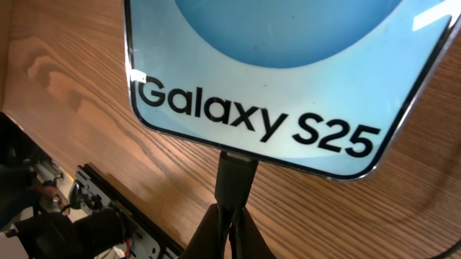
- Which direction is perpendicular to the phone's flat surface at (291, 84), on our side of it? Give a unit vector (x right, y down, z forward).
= [-0.25, 0.40, -0.88]
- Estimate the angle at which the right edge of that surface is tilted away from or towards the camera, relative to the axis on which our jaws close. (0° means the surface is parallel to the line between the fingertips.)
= Towards the camera by 15 deg
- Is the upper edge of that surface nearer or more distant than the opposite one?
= Nearer
